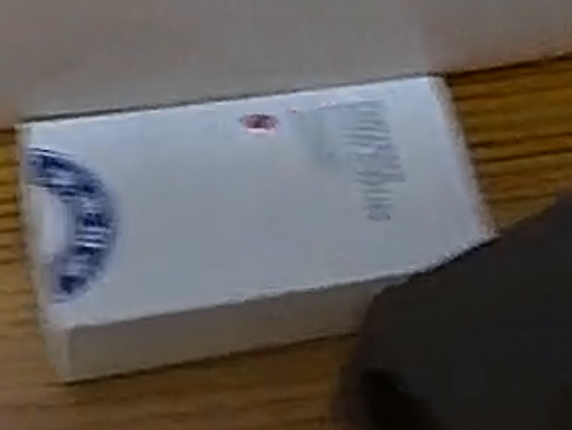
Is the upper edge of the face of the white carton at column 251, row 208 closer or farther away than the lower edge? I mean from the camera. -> Farther away.
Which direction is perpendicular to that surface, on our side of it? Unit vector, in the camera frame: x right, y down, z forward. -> (0.11, -0.44, -0.89)
